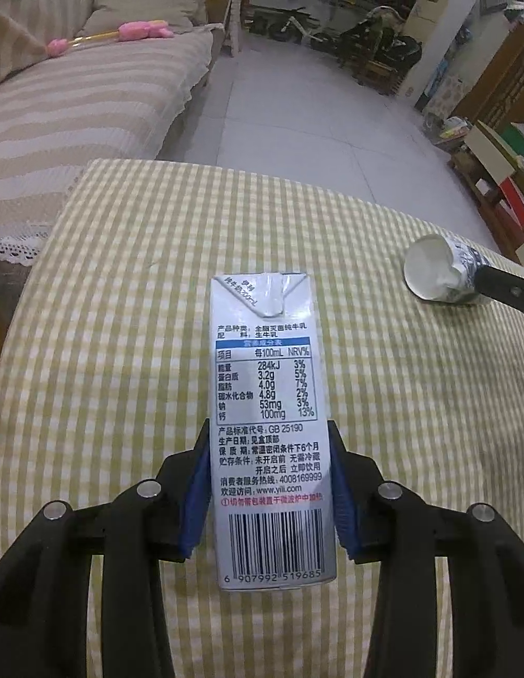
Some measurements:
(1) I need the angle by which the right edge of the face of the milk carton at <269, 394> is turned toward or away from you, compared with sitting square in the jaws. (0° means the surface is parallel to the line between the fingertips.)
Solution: 4 degrees away from me
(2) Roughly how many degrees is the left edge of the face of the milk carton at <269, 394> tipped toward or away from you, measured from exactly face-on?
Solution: 5 degrees toward me
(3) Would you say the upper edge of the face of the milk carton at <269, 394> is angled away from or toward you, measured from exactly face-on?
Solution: Away from me
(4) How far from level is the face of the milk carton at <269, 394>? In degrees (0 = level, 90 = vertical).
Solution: 12 degrees
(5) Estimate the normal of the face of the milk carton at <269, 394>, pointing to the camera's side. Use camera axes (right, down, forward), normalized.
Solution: x=0.07, y=-0.37, z=-0.93
